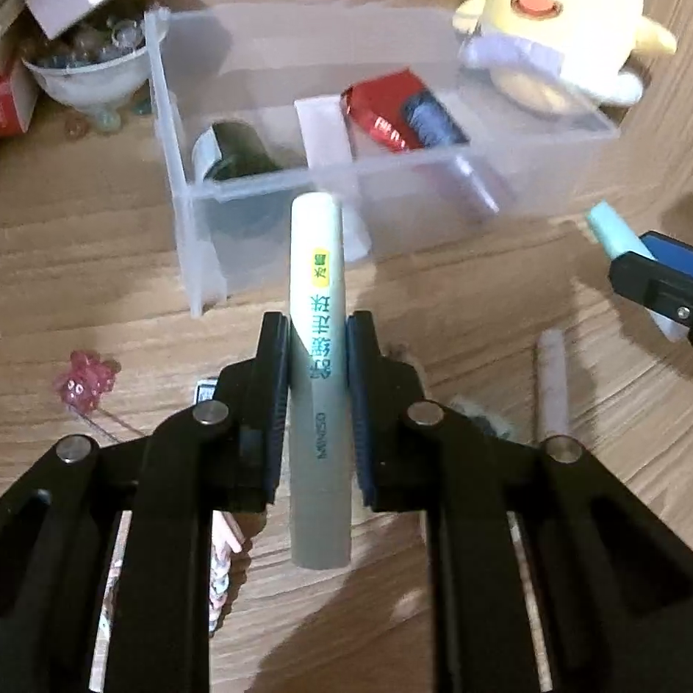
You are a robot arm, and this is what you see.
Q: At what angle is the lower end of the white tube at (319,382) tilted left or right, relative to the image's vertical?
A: 1 degree right
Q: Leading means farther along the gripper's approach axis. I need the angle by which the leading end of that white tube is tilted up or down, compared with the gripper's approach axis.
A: 41 degrees up
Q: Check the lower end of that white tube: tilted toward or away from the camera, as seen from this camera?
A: toward
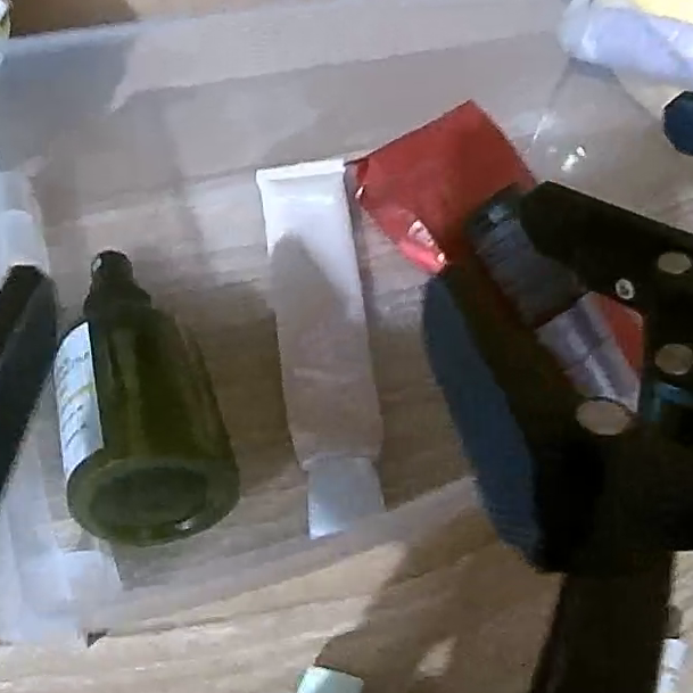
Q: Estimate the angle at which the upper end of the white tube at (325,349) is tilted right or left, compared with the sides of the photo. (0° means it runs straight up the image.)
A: 7 degrees left
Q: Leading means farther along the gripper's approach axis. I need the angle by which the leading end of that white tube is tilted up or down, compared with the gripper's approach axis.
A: 22 degrees up
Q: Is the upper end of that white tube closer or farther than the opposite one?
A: farther
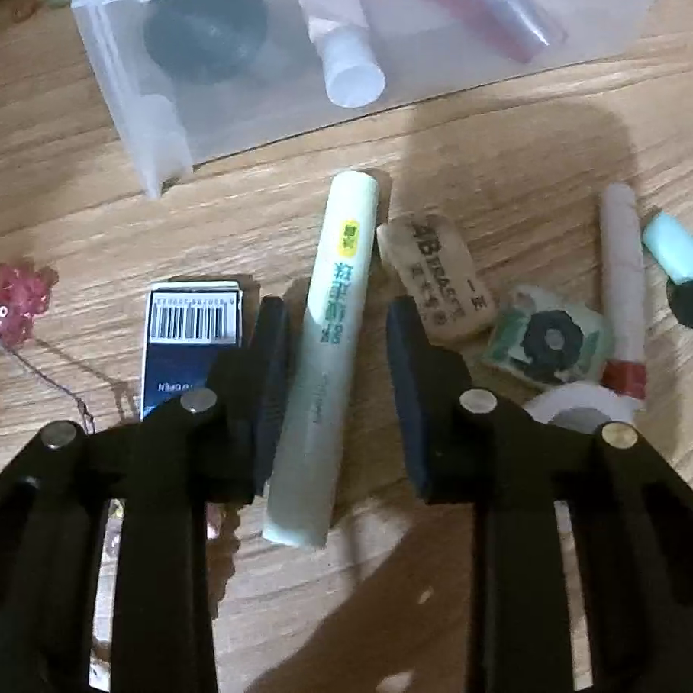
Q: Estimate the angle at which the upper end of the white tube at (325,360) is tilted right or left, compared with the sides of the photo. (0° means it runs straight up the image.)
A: 10 degrees right
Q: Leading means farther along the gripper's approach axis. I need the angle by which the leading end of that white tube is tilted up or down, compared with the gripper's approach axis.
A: 40 degrees up
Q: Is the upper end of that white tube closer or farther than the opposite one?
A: farther
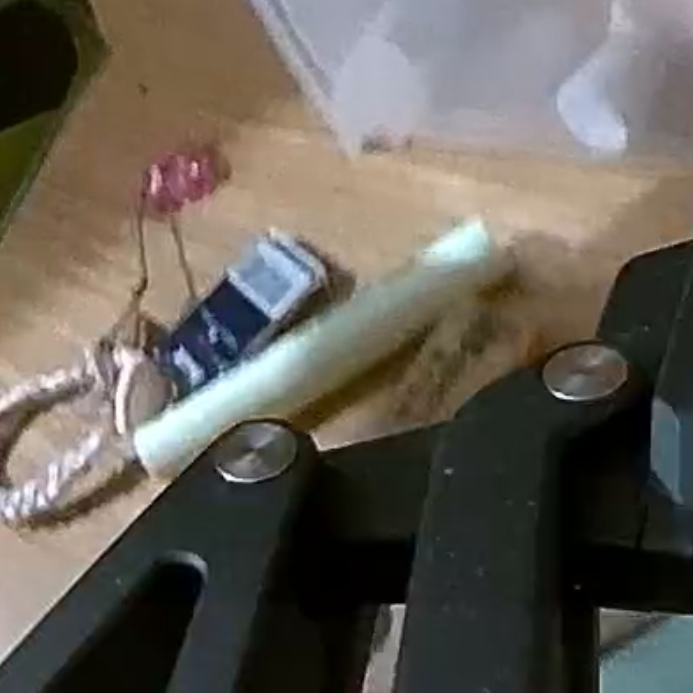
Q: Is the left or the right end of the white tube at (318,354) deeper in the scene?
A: left
